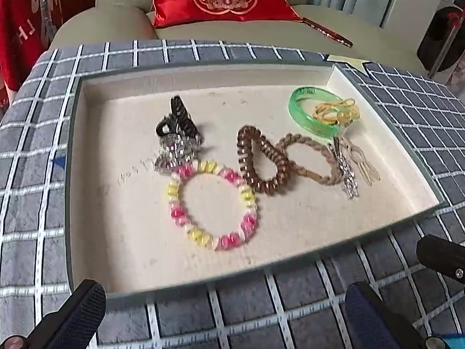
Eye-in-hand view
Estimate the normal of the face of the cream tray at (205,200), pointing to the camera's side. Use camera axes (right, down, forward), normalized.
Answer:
[0.15, -0.63, -0.77]
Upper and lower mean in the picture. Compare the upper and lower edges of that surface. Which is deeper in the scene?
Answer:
upper
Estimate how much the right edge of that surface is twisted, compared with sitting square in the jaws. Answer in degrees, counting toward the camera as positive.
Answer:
-7
